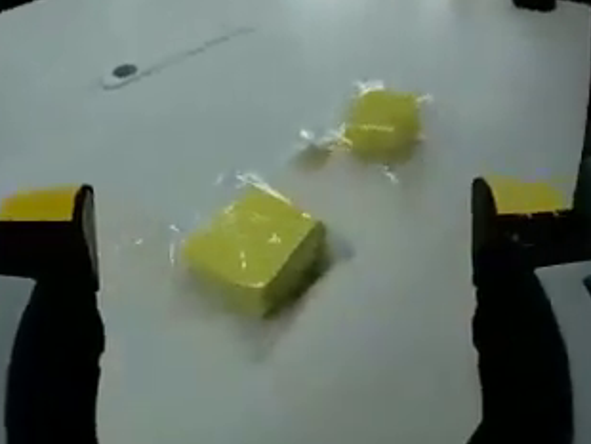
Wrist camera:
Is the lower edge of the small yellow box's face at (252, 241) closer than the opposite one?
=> yep
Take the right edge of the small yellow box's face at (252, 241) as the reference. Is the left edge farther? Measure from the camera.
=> yep
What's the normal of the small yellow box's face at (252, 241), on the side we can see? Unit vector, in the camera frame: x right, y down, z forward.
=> (-0.07, -0.61, -0.79)
